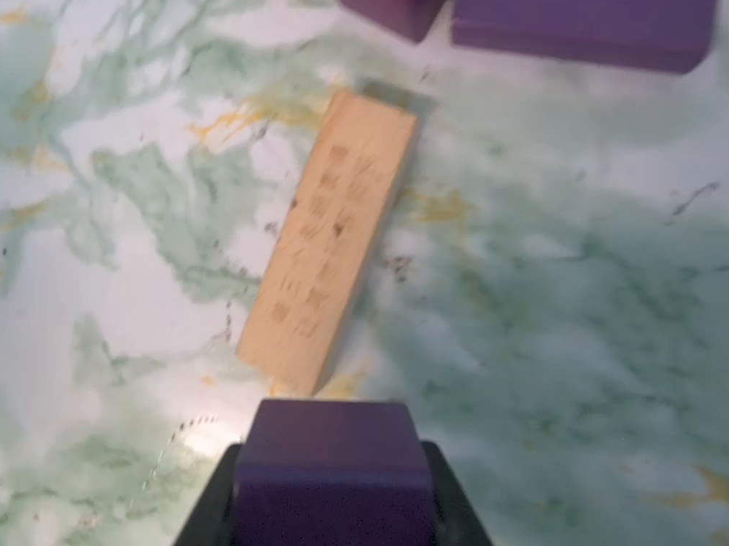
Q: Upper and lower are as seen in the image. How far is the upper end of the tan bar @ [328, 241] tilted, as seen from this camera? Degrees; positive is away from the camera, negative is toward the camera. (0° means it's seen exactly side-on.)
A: -2
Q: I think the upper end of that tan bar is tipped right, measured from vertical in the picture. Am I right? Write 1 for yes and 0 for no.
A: 1
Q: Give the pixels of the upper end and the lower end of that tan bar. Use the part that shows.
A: [385, 94] and [268, 394]
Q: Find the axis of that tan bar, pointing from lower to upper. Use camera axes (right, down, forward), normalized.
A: x=0.39, y=-0.92, z=-0.06
